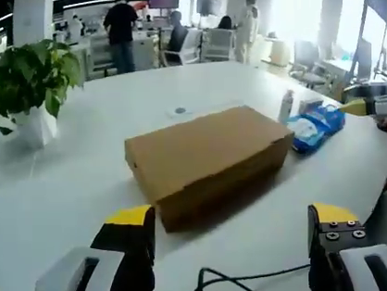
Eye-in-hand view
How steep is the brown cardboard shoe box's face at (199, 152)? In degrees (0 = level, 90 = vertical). 2 degrees
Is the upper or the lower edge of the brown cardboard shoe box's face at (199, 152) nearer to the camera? the lower edge
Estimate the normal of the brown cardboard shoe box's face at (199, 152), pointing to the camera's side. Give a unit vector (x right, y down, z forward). x=-0.03, y=-0.79, z=-0.61
